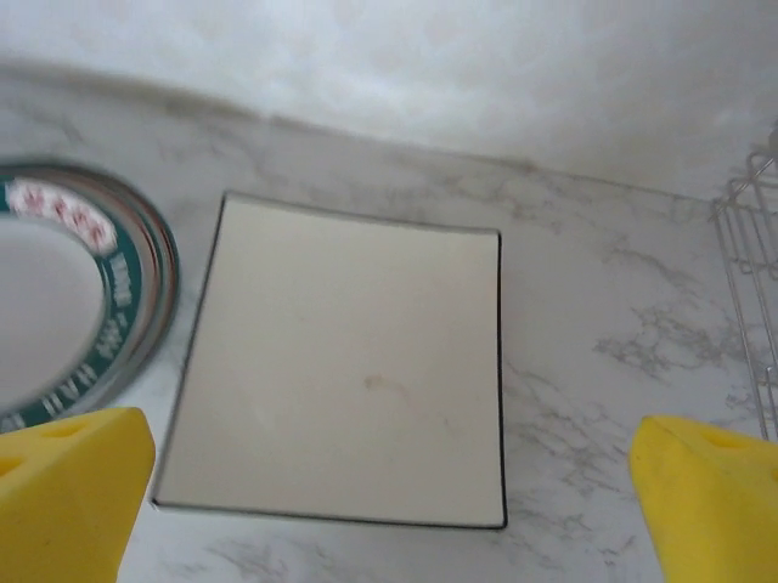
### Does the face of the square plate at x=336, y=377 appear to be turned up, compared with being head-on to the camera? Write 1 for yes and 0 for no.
1

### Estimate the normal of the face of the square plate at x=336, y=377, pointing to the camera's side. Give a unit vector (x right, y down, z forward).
(0.17, -0.39, -0.91)

